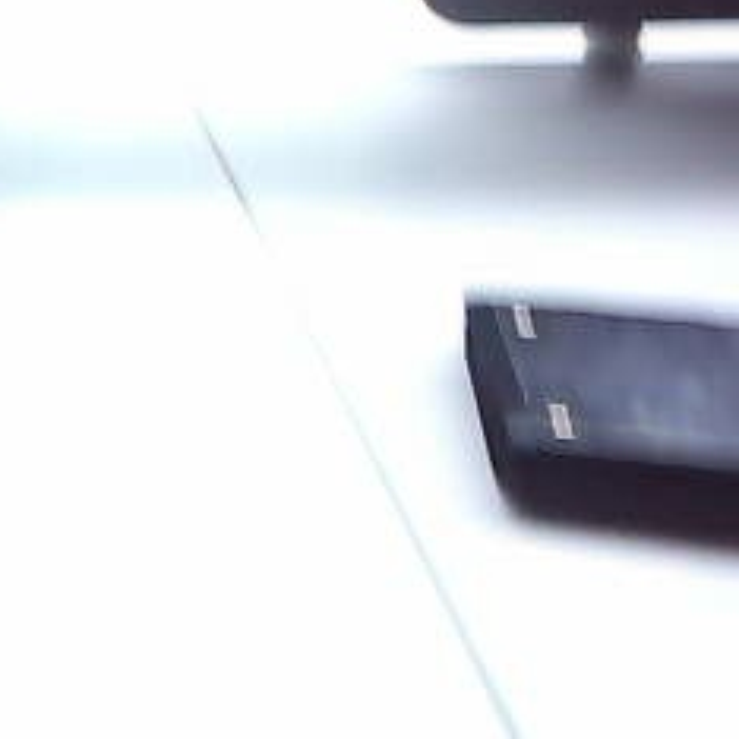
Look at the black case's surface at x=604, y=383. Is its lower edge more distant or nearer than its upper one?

Nearer.

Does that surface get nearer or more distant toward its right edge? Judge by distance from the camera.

More distant.

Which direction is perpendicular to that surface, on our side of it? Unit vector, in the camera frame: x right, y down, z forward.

[0.18, -0.72, -0.67]

